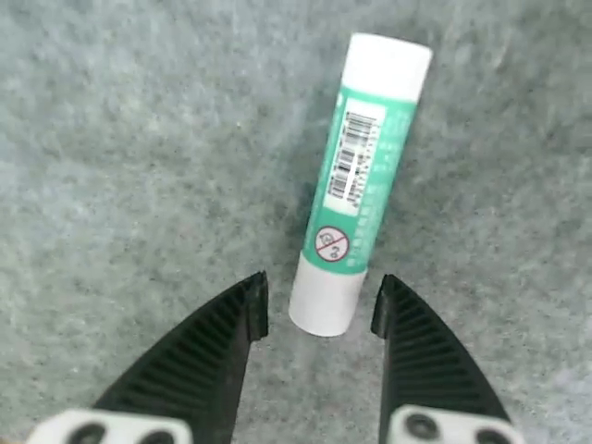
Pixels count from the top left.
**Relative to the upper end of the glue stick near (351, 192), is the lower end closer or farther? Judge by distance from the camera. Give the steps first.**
Ends: lower (317, 335); upper (388, 37)
Axis, upper to lower (right, down, forward): [-0.17, 0.90, 0.39]
Result: Farther

